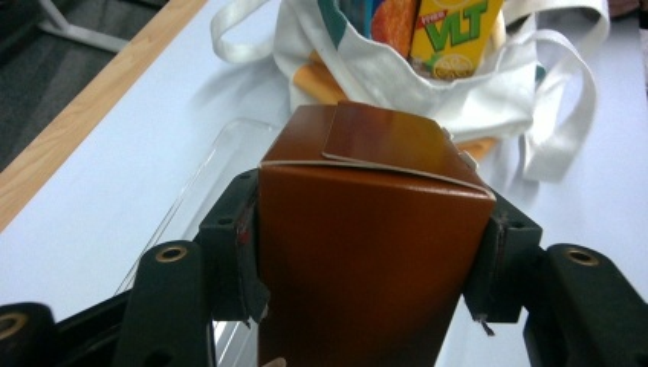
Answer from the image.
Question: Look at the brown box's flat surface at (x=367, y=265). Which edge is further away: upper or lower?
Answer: Lower

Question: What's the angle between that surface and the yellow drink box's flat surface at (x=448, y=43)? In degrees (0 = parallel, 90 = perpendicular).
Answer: 37°

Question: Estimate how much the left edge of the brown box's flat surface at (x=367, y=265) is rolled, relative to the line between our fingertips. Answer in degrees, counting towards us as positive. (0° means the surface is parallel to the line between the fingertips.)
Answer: -3

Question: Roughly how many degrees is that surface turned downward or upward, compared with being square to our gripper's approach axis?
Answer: 6° down

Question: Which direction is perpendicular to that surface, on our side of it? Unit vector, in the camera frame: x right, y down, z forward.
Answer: x=-0.06, y=0.40, z=-0.92

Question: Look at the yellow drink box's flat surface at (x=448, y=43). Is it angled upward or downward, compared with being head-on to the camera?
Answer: Down

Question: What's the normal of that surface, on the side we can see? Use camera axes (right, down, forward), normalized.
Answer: x=-0.26, y=0.83, z=-0.49

